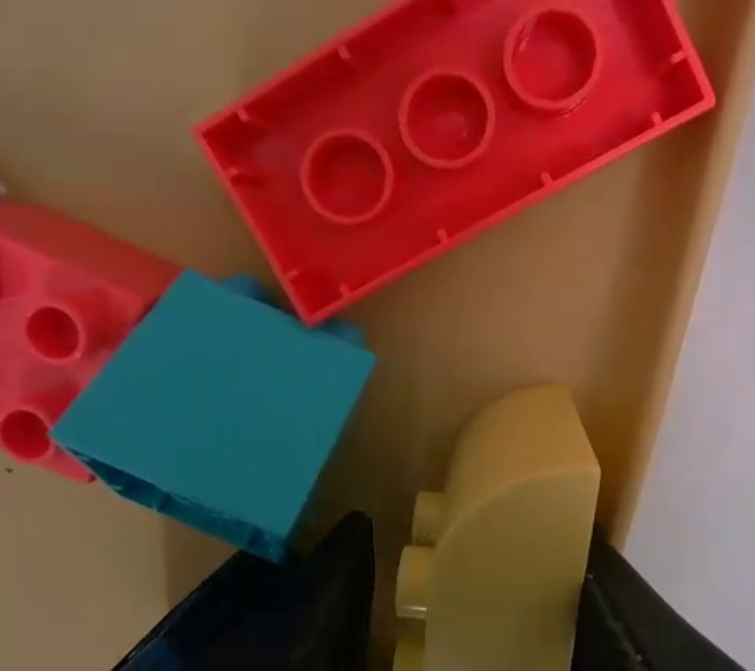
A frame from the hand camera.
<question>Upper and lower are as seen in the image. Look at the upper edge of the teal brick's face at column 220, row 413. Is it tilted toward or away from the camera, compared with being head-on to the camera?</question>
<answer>Away from the camera</answer>
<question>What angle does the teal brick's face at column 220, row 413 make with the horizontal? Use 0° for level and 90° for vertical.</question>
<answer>39°</answer>
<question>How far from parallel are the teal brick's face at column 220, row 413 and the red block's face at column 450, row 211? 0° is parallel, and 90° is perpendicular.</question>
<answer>38°</answer>
